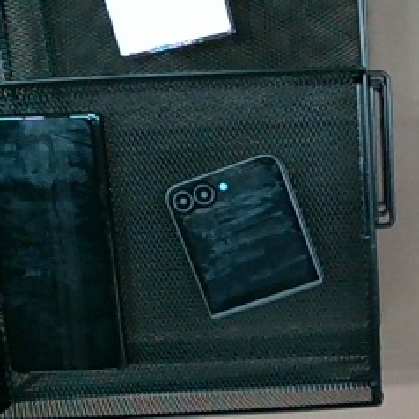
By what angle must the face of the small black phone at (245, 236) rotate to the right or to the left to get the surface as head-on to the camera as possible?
Turn it 10 deg right.
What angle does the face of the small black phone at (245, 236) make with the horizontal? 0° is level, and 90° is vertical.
2 deg.
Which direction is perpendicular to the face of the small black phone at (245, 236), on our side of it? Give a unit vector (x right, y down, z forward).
[-0.22, 0.08, -0.97]
